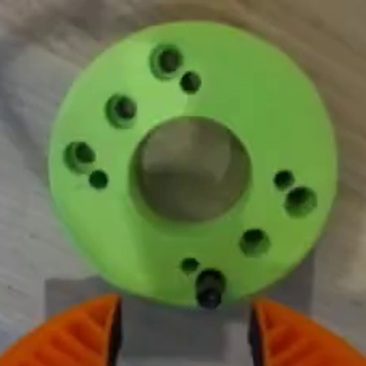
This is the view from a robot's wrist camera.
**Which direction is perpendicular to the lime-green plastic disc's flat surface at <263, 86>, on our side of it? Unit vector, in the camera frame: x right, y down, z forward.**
x=-0.02, y=0.28, z=-0.96

